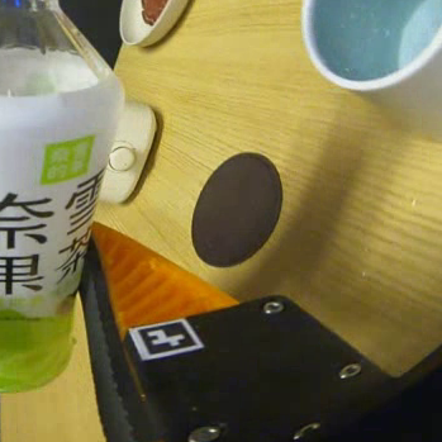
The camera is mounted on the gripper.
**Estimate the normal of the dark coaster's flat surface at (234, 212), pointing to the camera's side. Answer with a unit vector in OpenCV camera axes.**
[-0.74, -0.19, -0.65]

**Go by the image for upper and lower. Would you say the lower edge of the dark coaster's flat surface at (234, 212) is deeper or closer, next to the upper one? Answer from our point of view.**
closer

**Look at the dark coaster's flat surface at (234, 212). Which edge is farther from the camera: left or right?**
left

